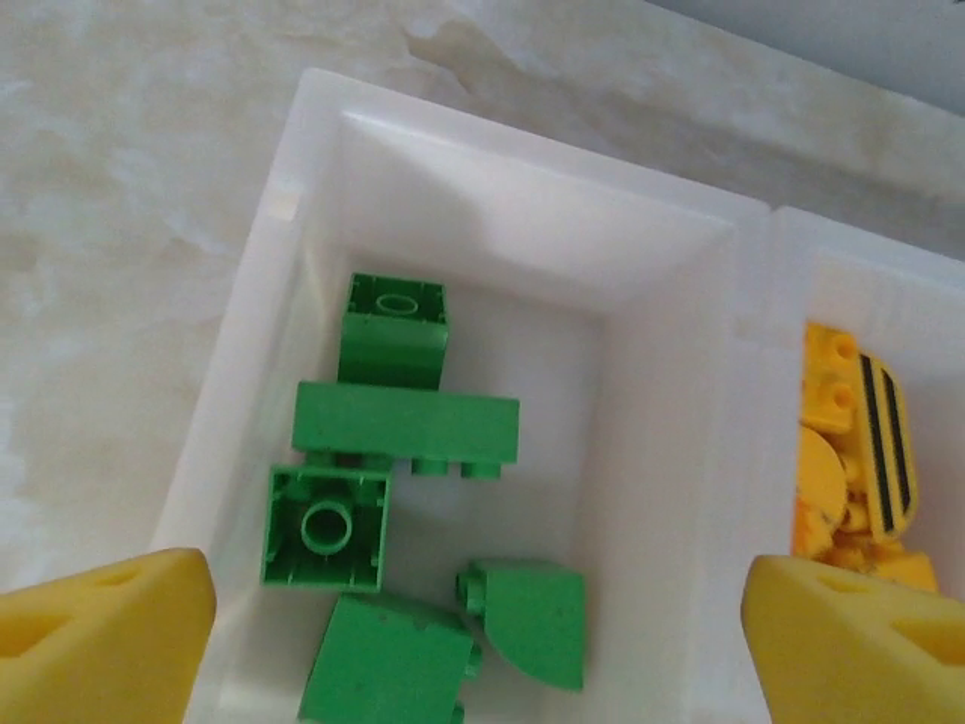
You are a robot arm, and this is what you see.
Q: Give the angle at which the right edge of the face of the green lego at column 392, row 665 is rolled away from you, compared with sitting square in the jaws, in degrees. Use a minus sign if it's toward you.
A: 10
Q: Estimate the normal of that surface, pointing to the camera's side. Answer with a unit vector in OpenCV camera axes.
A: [0.18, -0.16, -0.97]
